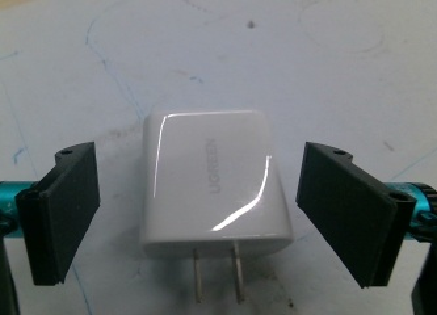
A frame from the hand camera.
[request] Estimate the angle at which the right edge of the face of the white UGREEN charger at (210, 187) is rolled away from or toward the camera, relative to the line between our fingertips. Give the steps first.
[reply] Normal (right, down, forward): [0.13, -0.49, -0.86]
Line between the fingertips: [0.99, 0.00, 0.16]
Result: 0°.
